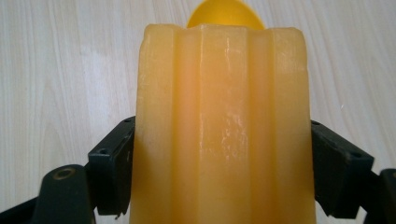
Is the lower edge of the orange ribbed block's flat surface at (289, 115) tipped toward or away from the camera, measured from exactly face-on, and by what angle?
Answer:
toward the camera by 5 degrees
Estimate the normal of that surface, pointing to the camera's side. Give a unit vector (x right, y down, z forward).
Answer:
x=0.01, y=-0.09, z=-1.00
